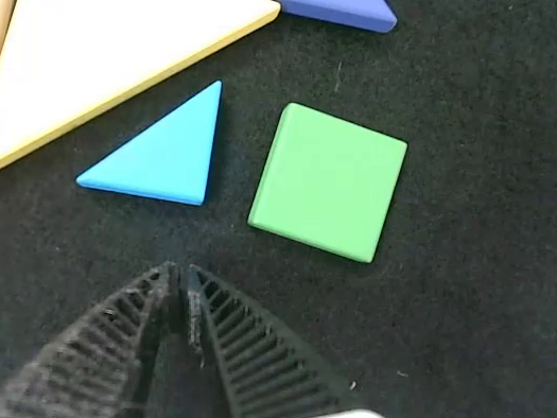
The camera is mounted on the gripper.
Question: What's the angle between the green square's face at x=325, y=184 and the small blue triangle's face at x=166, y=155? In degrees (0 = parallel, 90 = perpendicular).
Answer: 2 deg

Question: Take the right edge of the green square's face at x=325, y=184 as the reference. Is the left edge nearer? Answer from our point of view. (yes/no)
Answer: Yes

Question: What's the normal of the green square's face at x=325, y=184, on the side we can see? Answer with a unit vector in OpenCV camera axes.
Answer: x=0.21, y=-0.08, z=-0.97

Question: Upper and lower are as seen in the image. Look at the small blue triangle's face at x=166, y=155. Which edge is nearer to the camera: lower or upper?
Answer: The lower edge

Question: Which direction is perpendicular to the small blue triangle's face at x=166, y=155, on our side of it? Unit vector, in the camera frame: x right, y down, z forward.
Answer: x=0.20, y=-0.12, z=-0.97

